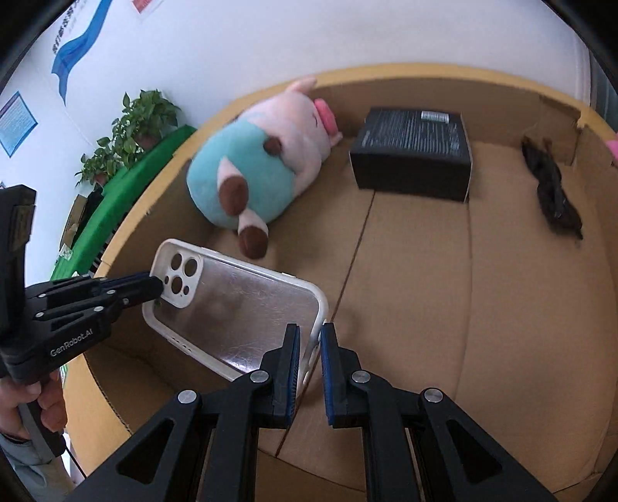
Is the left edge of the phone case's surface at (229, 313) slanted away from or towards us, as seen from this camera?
Away
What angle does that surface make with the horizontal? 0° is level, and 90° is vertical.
17 degrees
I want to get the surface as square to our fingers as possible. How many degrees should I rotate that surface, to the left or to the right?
Turn it right by 15 degrees
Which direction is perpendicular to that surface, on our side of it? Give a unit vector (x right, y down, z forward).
[-0.22, -0.34, -0.91]
